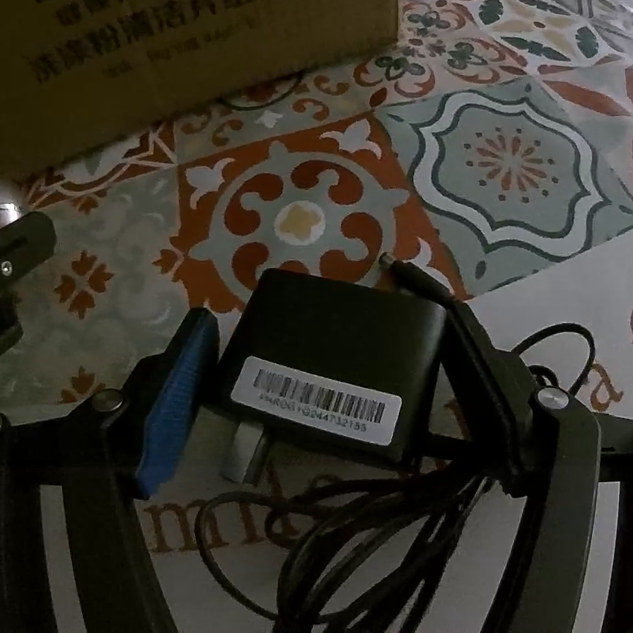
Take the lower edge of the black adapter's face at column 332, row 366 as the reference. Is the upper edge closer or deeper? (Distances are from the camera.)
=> deeper
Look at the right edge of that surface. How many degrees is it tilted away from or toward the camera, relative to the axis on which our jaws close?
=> 5° toward the camera
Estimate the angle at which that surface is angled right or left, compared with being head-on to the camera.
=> 4° left
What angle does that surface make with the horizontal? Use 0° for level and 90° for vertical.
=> 4°
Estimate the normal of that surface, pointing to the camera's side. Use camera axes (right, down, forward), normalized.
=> (-0.10, -0.45, -0.89)
